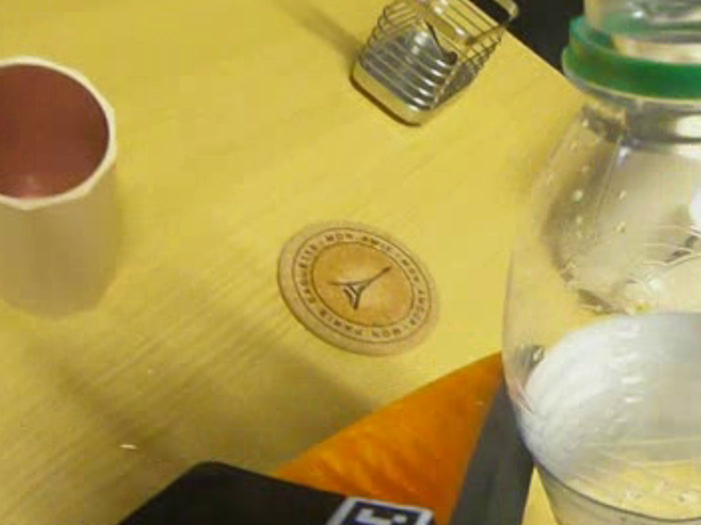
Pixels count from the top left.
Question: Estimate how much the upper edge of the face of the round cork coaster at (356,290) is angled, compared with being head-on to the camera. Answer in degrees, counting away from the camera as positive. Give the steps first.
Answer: Normal (right, down, forward): x=0.24, y=-0.58, z=-0.77
Result: 35

